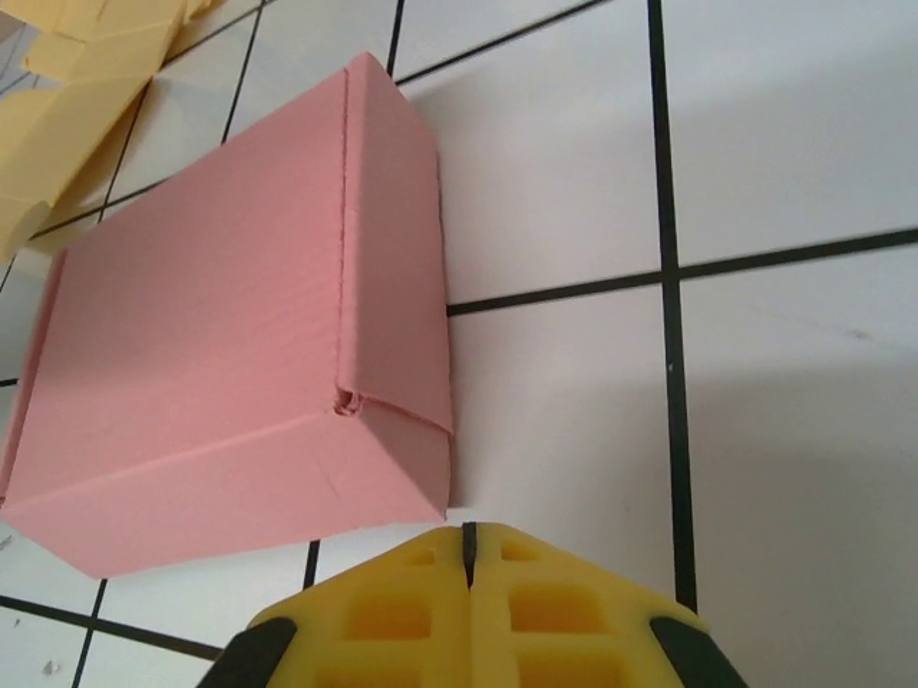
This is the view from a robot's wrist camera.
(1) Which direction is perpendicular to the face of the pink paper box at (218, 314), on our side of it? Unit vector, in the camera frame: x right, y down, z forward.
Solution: [-0.50, -0.34, -0.79]
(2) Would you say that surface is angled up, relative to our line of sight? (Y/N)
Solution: Y
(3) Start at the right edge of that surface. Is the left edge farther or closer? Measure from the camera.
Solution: farther
